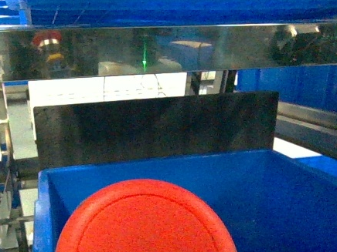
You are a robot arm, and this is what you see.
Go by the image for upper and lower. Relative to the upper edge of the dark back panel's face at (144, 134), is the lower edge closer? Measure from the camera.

No.

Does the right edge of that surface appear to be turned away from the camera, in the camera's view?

Yes.

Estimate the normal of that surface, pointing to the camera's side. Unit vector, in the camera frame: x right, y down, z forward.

x=0.37, y=0.18, z=-0.91

